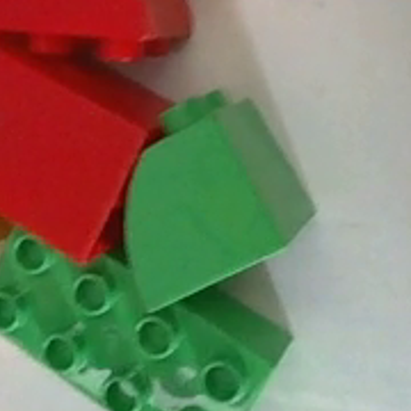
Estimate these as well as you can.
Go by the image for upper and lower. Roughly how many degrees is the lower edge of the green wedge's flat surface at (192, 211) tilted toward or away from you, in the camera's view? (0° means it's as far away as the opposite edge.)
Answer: 12° away.
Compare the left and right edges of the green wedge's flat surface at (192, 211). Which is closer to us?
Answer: Right.
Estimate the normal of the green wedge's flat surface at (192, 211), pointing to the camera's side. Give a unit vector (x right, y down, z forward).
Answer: [-0.27, 0.19, -0.94]
